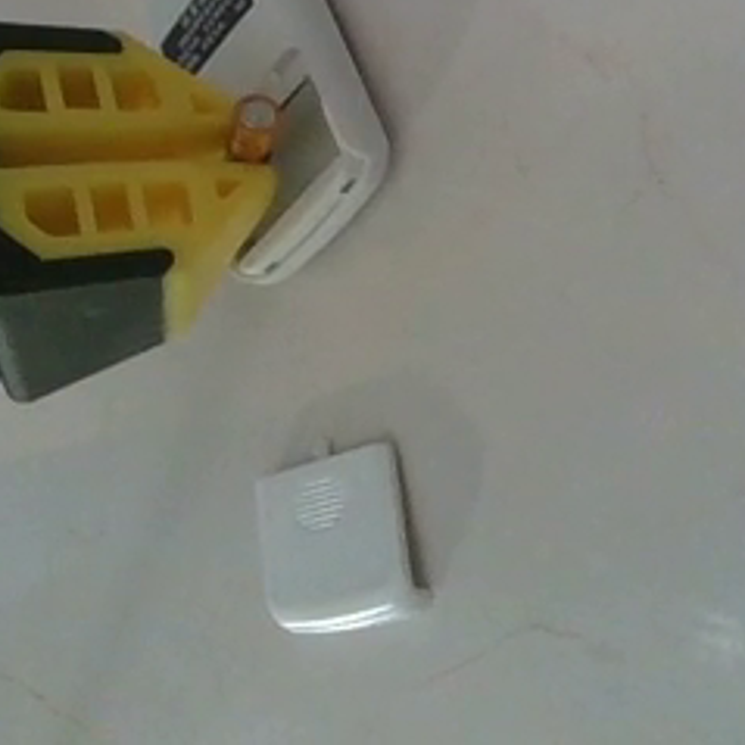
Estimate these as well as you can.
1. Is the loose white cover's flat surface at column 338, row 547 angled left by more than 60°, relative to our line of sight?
No
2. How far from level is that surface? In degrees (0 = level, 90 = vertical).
6°
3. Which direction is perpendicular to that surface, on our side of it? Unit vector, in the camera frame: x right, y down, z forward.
x=-0.72, y=0.01, z=-0.69
